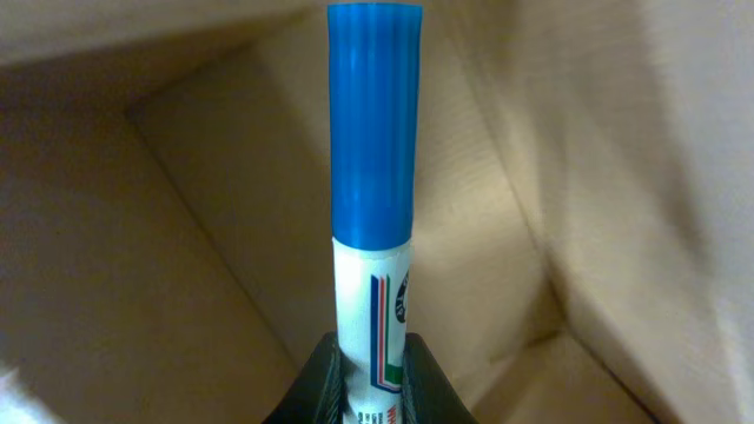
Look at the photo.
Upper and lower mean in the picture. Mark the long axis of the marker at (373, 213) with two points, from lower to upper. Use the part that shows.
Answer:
(373, 423) and (372, 3)
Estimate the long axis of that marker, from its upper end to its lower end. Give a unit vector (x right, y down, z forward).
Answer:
(0.00, 0.95, 0.30)
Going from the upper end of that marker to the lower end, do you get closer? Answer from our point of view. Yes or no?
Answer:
no
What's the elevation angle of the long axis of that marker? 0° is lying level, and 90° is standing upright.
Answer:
3 deg
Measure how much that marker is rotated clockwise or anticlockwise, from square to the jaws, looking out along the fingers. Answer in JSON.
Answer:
{"direction": "none", "degrees": 0}
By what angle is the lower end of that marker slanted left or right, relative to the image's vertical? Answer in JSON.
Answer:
{"direction": "none", "degrees": 0}
